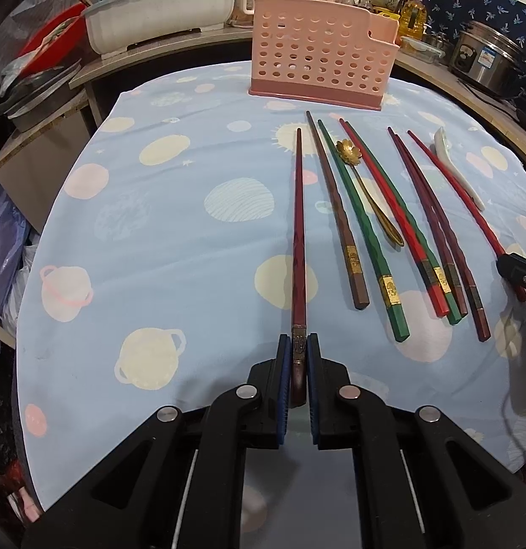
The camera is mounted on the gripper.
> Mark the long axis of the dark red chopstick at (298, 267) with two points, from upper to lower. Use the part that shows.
(299, 128) and (298, 406)
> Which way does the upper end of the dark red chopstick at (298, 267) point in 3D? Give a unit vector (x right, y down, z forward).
x=0.07, y=-0.85, z=0.52
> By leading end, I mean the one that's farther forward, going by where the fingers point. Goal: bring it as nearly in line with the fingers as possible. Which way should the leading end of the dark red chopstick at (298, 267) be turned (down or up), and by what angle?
Turn it down by 43 degrees
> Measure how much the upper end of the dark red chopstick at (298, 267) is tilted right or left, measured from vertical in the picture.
0 degrees
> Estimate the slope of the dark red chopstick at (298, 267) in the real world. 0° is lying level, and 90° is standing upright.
1 degree
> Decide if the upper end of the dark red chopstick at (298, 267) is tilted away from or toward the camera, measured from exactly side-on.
Away
